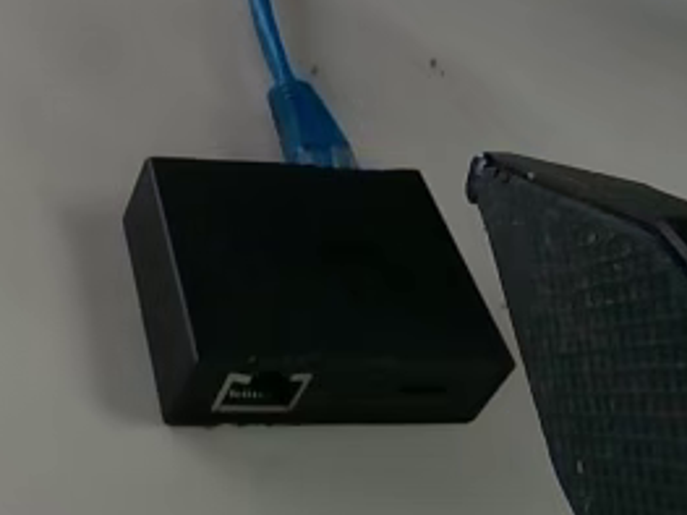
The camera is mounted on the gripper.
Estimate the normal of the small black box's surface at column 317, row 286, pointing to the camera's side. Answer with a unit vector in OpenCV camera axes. (0.36, -0.61, -0.71)
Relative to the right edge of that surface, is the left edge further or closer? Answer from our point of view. Closer
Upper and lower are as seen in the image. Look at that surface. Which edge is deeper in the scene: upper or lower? The upper edge
